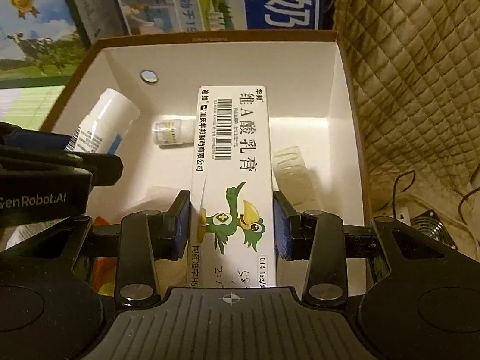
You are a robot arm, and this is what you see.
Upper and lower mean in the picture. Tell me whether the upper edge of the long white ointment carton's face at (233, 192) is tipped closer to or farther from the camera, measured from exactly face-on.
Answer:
farther
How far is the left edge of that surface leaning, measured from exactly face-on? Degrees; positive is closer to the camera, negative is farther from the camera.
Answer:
-2
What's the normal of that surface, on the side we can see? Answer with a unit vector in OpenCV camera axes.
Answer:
x=-0.02, y=-0.40, z=-0.92
